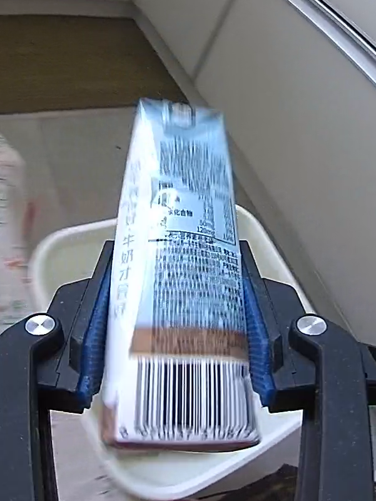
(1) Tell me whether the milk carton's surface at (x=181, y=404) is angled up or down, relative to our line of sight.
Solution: up
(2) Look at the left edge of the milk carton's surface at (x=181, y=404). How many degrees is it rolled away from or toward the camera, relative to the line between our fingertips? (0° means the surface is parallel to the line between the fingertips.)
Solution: 7° toward the camera
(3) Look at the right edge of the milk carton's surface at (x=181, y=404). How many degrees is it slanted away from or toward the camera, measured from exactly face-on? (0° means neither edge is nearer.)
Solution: 8° away from the camera
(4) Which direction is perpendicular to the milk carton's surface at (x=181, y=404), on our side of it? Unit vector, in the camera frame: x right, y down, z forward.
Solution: (0.15, -0.62, -0.77)
